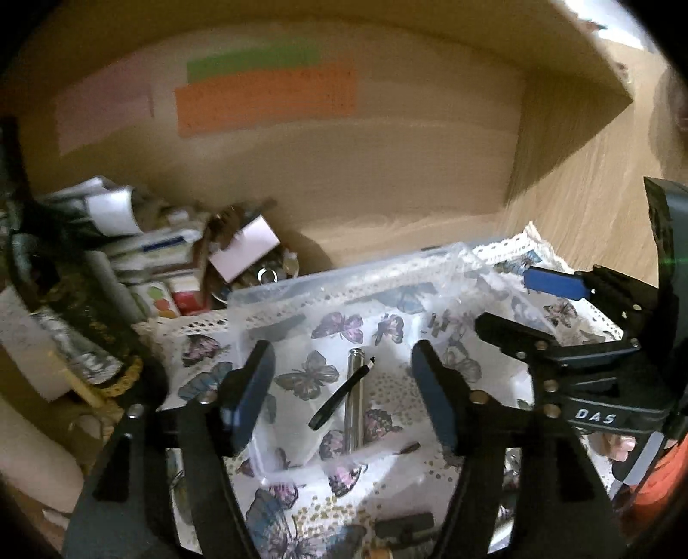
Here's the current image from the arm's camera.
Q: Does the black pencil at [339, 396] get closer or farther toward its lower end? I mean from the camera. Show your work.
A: Ends: lower [310, 428]; upper [366, 364]
Axis, upper to lower (right, down, forward): x=-0.63, y=0.60, z=-0.49
Result: closer
